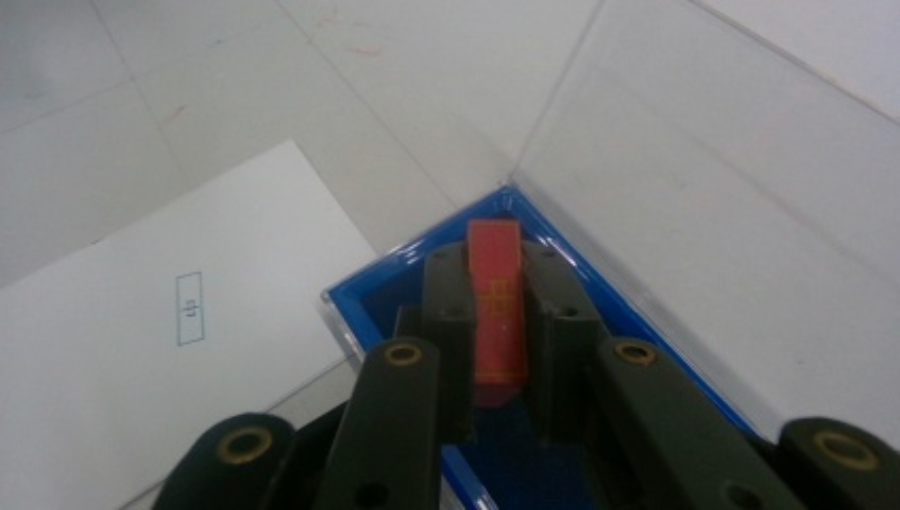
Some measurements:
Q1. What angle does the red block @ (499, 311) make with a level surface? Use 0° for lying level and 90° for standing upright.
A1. 3°

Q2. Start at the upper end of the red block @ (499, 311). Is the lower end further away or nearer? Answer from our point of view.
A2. nearer

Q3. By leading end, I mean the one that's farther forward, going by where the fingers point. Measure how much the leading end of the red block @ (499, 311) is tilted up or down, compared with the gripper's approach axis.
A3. 46° up

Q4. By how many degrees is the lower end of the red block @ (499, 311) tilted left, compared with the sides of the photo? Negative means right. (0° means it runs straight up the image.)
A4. -1

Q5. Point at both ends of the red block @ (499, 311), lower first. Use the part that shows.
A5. (501, 407) and (497, 219)

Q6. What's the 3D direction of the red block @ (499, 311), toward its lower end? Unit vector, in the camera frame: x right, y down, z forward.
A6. [-0.03, 0.90, -0.44]

